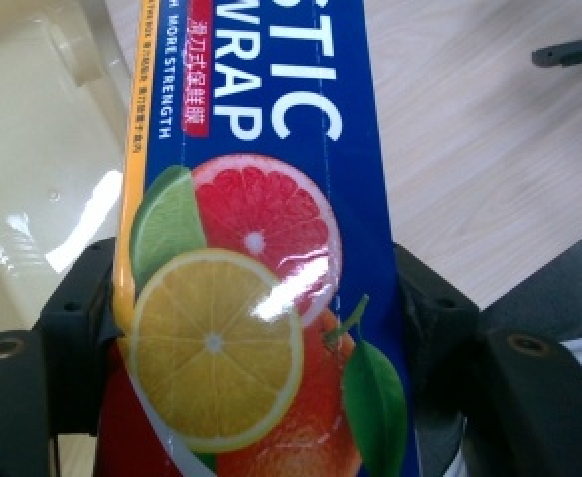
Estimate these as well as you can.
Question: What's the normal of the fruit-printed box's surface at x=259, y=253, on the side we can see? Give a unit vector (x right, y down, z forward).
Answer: (0.23, -0.31, -0.92)

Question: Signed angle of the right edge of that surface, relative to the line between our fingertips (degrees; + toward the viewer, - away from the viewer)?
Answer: -2

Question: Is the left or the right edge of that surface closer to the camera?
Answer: left

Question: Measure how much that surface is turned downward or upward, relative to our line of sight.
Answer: 16 deg up

